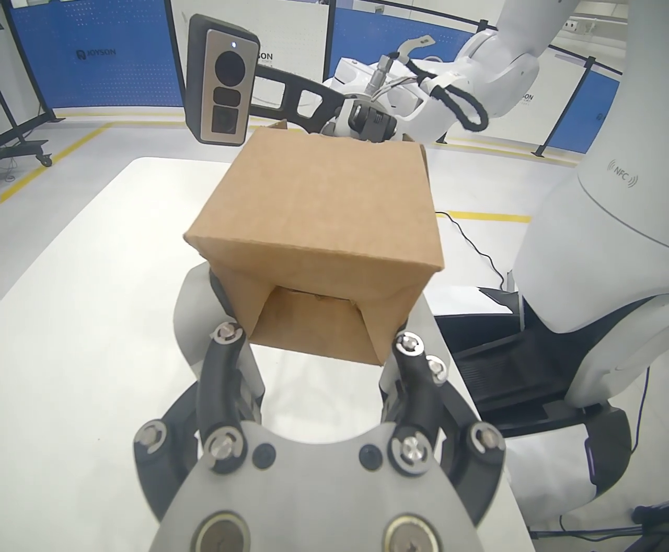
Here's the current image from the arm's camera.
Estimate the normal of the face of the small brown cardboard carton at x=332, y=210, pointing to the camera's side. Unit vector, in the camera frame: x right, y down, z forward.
x=0.05, y=-0.60, z=-0.80
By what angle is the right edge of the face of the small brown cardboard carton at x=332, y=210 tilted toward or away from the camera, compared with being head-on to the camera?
4° away.
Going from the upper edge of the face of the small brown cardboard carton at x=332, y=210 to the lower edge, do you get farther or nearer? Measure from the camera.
Nearer.
